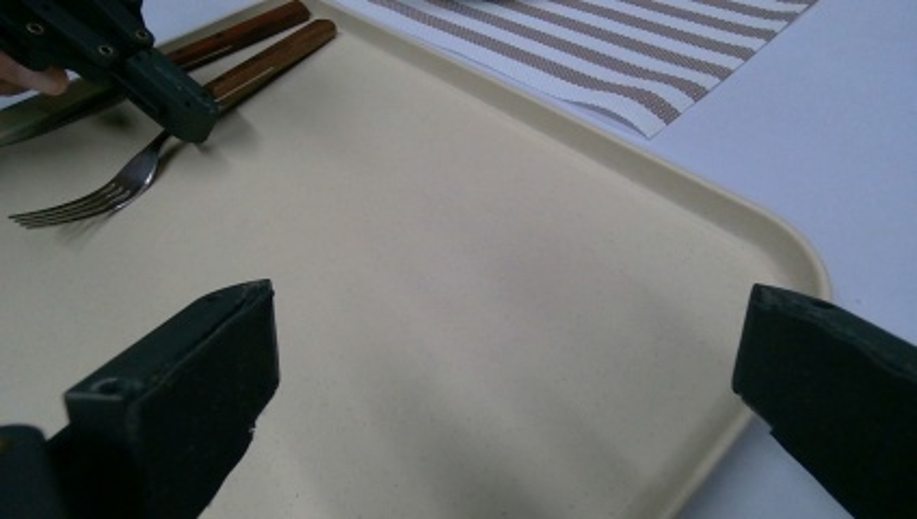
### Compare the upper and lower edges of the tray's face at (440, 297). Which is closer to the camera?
the lower edge

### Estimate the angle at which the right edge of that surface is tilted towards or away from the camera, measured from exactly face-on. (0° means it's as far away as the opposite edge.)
11 deg towards the camera

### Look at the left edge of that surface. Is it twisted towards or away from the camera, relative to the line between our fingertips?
away from the camera

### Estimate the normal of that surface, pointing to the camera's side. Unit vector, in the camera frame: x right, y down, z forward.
(-0.14, -0.60, -0.79)

